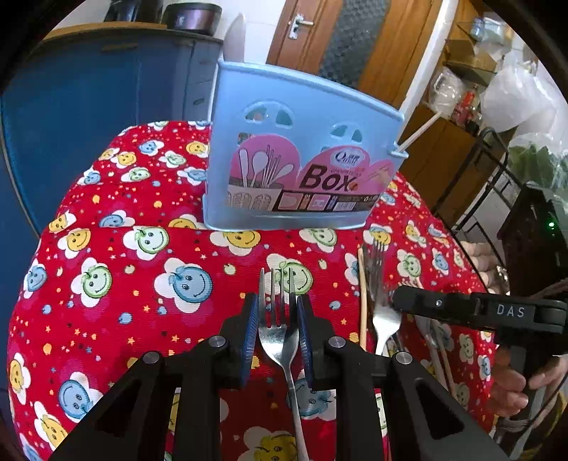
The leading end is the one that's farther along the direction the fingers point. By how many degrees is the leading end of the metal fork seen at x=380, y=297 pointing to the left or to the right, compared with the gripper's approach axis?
8 degrees right
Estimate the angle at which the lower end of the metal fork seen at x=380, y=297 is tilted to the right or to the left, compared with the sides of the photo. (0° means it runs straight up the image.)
10 degrees right
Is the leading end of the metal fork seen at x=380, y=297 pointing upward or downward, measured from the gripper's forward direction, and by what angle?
28 degrees up
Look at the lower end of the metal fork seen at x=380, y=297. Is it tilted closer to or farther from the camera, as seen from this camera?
closer
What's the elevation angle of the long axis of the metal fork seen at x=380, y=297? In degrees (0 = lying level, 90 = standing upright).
4 degrees
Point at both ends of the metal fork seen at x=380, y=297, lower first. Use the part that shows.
x=388, y=353 and x=368, y=241
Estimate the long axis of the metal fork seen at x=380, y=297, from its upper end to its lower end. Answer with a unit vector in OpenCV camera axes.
x=-0.10, y=0.64, z=-0.76
